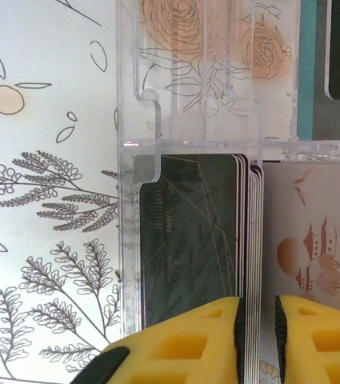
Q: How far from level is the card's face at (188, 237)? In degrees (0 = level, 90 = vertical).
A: 64 degrees
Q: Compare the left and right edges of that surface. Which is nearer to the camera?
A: right
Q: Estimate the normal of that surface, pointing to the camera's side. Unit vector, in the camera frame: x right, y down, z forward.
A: [-0.71, 0.06, -0.70]
